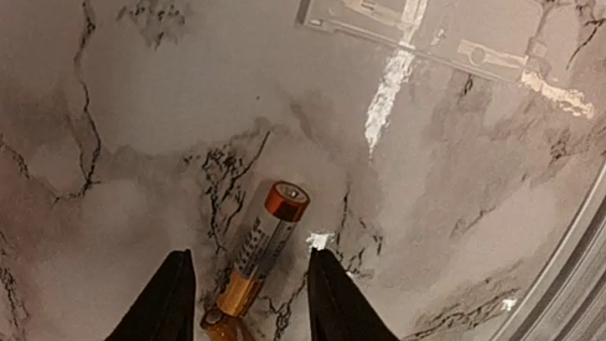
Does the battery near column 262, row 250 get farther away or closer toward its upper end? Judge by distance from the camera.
closer
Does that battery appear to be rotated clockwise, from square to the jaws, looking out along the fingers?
yes
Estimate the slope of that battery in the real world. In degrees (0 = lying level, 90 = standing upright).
1 degree
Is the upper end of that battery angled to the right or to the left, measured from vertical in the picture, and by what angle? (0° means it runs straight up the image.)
26 degrees to the right
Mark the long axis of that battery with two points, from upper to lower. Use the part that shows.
column 293, row 184 and column 229, row 315
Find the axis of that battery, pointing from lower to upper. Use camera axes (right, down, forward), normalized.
(0.37, -0.84, -0.40)
